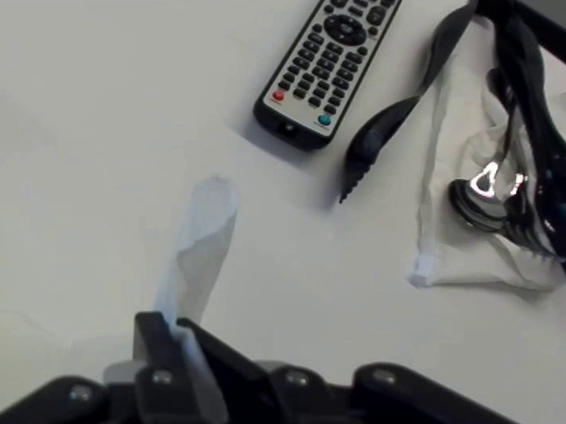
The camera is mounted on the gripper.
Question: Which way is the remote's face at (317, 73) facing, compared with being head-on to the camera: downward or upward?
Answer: Up

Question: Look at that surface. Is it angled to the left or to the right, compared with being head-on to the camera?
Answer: Right

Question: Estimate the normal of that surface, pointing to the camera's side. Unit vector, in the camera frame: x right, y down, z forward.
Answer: x=0.43, y=-0.56, z=-0.71

